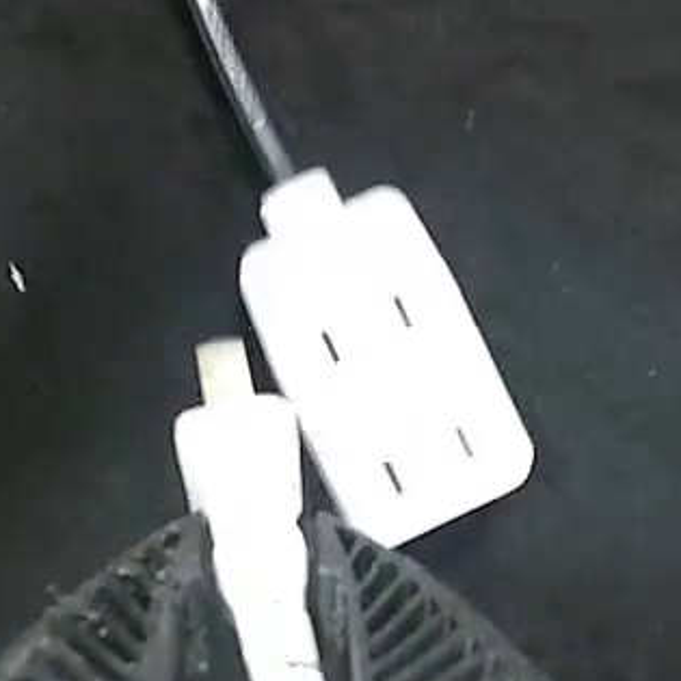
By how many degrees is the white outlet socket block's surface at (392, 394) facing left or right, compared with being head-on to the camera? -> Right by 8°.
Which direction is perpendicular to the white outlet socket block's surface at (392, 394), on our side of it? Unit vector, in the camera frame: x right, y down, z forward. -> x=0.09, y=-0.17, z=-0.98
